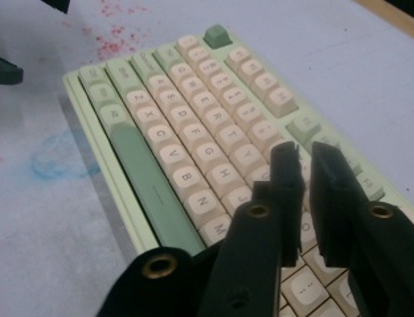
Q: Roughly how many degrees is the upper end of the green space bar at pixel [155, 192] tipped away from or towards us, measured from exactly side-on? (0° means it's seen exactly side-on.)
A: 36 degrees away
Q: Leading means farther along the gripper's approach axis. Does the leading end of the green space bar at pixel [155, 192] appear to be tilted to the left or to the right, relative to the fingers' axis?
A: Left
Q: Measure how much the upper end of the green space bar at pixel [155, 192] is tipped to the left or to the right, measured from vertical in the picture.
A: 29 degrees left
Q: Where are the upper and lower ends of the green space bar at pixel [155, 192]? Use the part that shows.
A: [118, 125] and [190, 257]
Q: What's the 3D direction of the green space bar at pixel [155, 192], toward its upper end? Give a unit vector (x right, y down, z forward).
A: (-0.46, -0.68, 0.57)
